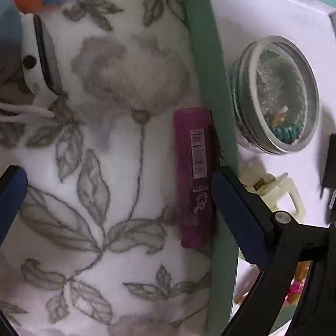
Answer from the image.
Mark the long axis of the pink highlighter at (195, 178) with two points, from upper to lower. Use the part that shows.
(190, 108) and (196, 248)
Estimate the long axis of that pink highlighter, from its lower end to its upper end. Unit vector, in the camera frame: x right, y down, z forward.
[-0.07, -0.99, -0.15]
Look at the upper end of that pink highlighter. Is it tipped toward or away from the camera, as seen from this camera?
Toward
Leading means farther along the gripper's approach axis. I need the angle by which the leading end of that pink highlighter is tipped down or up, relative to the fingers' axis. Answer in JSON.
{"direction": "up", "degrees": 66}
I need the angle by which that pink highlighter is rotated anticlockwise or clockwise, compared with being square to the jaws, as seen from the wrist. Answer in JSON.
{"direction": "anticlockwise", "degrees": 5}
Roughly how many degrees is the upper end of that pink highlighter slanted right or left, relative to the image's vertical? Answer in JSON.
{"direction": "left", "degrees": 2}
